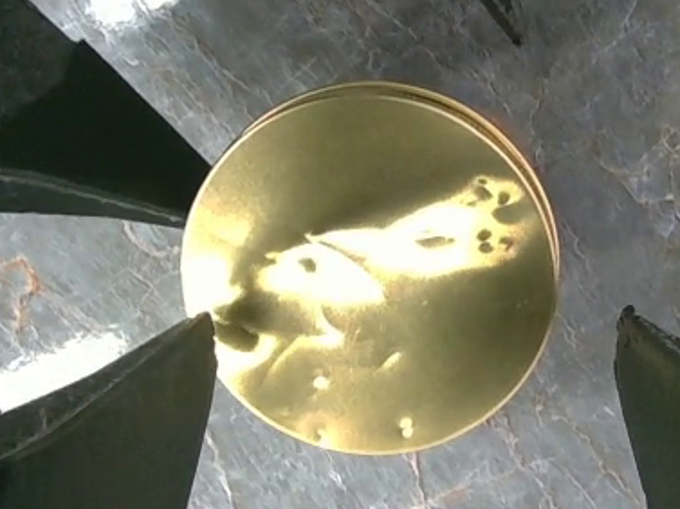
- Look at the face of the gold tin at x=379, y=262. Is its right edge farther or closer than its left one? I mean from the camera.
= closer
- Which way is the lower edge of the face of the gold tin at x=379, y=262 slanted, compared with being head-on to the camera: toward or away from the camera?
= away from the camera
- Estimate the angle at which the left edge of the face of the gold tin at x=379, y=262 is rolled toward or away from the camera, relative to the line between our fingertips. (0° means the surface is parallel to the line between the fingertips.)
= away from the camera by 4 deg
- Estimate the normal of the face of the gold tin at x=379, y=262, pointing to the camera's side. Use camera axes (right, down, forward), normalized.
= (-0.19, 0.24, -0.95)
